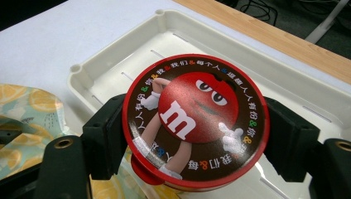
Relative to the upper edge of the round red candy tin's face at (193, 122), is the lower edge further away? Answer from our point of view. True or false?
false

